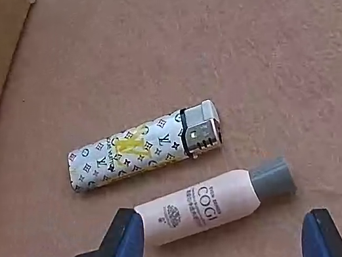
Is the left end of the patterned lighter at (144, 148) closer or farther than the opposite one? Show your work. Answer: Ends: left (68, 175); right (220, 119)
Axis, right to left (right, down, forward): [-0.89, 0.34, 0.30]
Result: farther
